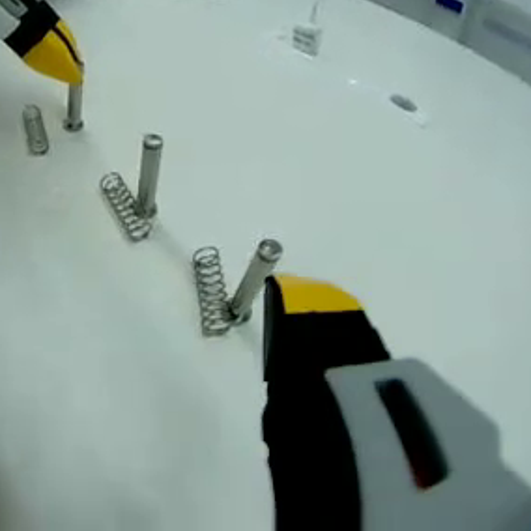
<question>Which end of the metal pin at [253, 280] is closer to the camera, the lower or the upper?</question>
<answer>Upper</answer>
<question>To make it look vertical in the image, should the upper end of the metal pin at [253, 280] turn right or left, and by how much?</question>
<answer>Turn it left by 27°</answer>
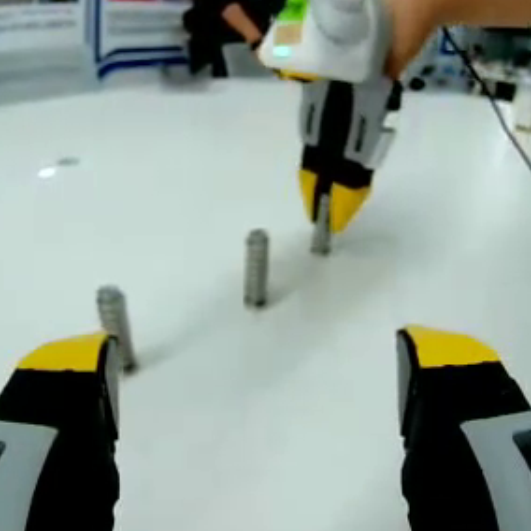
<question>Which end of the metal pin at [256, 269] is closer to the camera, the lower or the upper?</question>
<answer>Upper</answer>
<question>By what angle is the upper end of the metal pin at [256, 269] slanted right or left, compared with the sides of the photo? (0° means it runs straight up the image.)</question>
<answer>Right by 2°</answer>
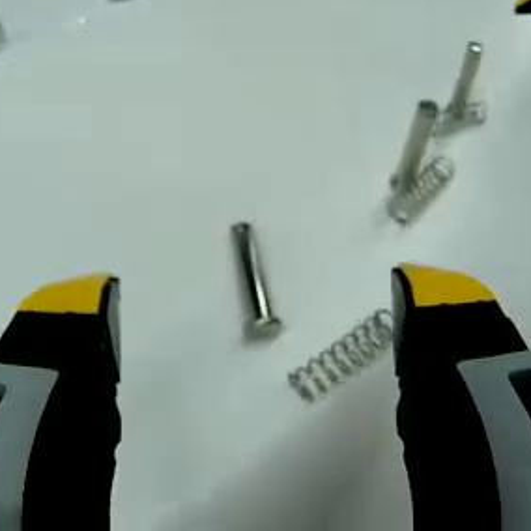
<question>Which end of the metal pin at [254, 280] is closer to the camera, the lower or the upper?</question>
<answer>Lower</answer>
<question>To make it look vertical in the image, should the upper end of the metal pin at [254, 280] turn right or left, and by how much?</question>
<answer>Turn it right by 11°</answer>
